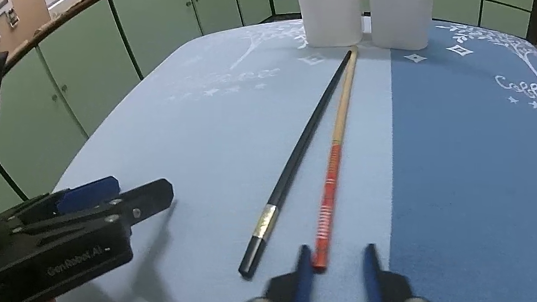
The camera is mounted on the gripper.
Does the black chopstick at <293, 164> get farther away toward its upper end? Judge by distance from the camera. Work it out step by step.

Ends: upper <350, 52>; lower <243, 278>
Axis, lower to upper (right, down, forward): [0.39, -0.68, 0.61]
Result: yep

